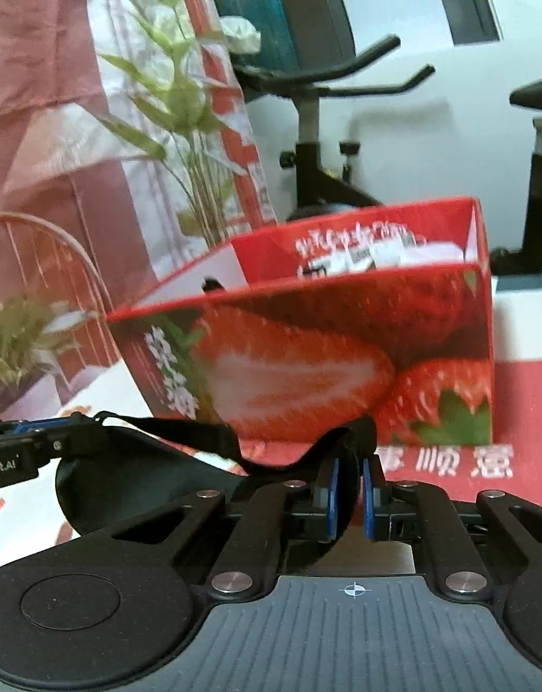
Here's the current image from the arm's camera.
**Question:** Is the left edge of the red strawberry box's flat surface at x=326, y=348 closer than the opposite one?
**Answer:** no

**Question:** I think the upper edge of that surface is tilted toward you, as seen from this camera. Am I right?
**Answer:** yes

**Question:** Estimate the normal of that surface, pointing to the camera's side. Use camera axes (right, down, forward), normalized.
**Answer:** [-0.43, 0.50, -0.75]

